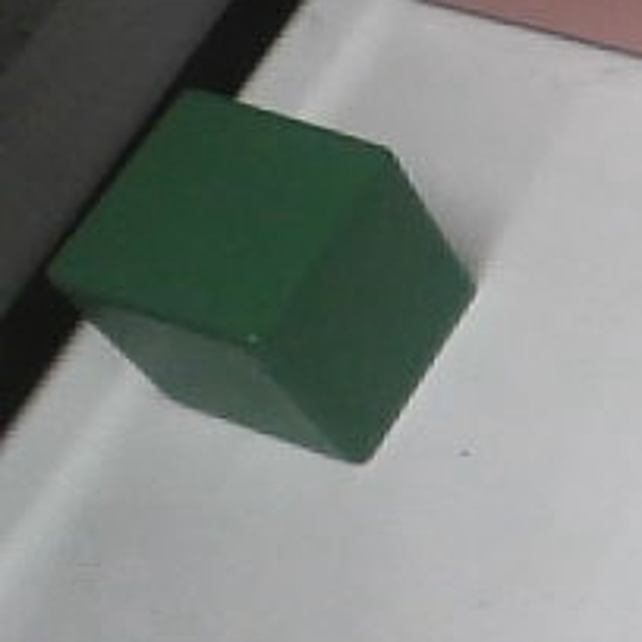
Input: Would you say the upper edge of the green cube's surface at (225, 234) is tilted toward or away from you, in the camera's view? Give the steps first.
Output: Normal (right, down, forward): [-0.37, -0.51, -0.78]
Result: Away.
